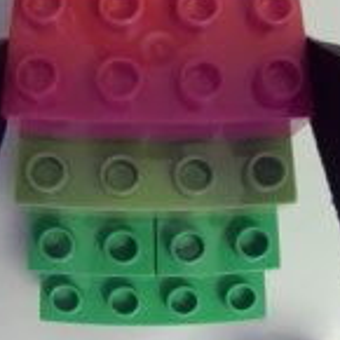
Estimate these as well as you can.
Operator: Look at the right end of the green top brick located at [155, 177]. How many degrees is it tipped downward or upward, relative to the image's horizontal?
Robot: 0°
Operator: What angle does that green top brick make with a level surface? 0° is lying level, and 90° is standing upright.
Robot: 2°
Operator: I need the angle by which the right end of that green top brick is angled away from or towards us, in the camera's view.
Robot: away from us by 2°
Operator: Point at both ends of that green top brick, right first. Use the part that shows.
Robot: [293, 171] and [18, 171]
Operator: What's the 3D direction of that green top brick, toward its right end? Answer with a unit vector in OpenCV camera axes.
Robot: [1.00, -0.01, 0.05]
